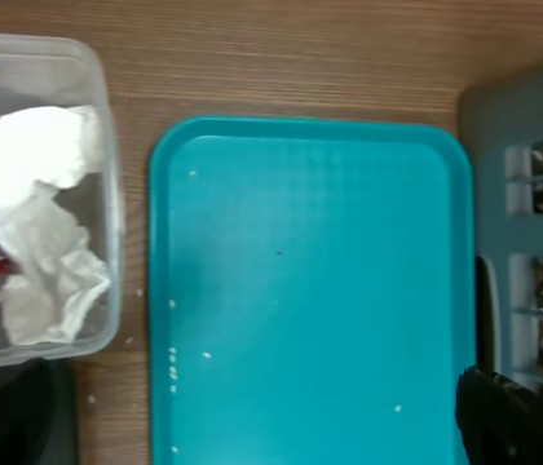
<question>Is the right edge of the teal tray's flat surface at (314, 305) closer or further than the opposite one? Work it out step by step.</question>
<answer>Normal (right, down, forward): (0.25, -0.03, -0.97)
Result: Further</answer>
